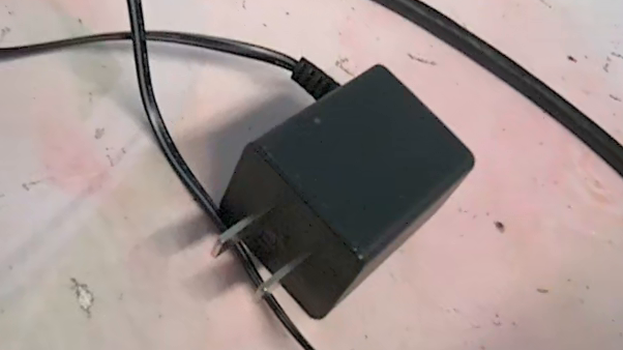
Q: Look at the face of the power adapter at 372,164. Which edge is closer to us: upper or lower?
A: Lower
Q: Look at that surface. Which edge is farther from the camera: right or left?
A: Right
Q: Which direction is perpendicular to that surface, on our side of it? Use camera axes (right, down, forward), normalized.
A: x=0.32, y=-0.61, z=-0.72
